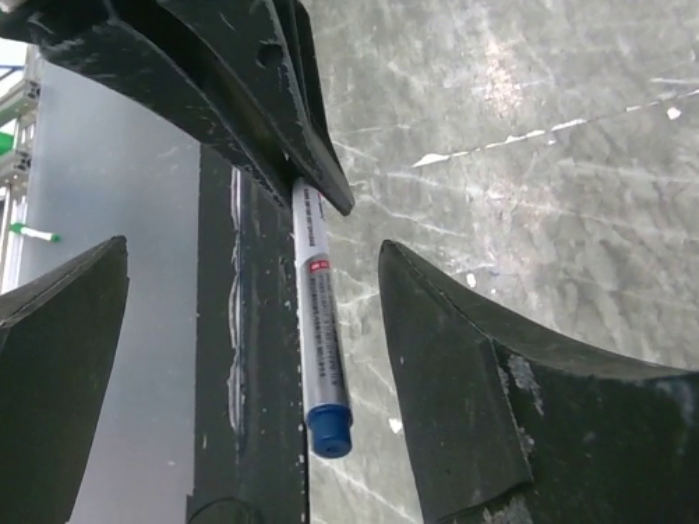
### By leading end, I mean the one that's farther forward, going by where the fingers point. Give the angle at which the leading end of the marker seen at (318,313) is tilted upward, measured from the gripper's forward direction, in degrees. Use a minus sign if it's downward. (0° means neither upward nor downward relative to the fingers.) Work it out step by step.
Ends: upper (303,181); lower (334,459)
Axis, lower to upper (right, down, forward): (-0.13, -0.68, 0.72)
Fingers: (-0.08, -0.85, 0.53)
Result: -15

